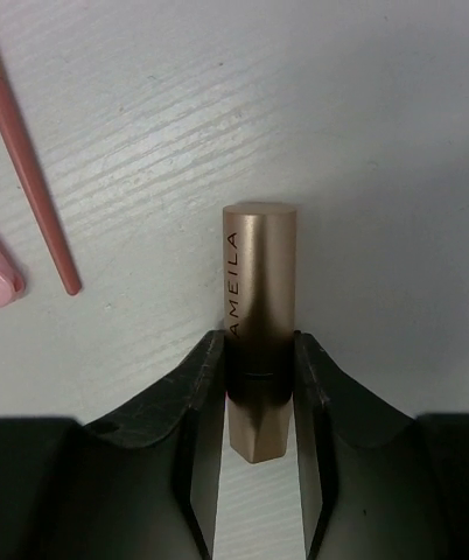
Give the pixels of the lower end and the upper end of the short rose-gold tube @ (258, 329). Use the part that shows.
(259, 462) and (257, 203)
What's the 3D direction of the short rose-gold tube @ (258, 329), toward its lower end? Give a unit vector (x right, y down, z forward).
[0.02, 0.96, 0.29]
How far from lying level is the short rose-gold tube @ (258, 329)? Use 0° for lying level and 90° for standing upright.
1 degree.
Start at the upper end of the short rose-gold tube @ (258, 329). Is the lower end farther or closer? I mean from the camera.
Farther.
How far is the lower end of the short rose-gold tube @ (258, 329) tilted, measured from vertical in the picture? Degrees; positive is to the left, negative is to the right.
-1
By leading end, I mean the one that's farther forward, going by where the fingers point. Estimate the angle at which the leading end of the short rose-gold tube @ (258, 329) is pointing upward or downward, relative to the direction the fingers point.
58 degrees upward.
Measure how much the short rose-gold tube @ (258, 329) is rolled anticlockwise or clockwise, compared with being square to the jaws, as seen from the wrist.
0 degrees.
